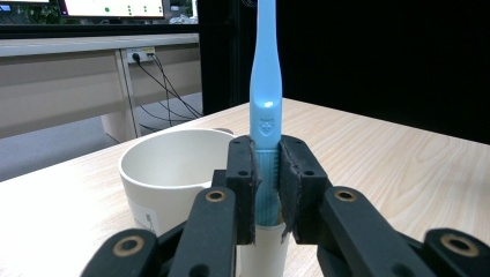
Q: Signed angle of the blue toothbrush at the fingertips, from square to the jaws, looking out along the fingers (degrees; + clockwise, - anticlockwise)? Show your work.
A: Ends: upper (265, 0); lower (269, 225)
Axis, lower to upper (right, down, forward): x=-0.04, y=-0.98, z=-0.17
Fingers: x=0.00, y=-0.30, z=0.95
Result: -2
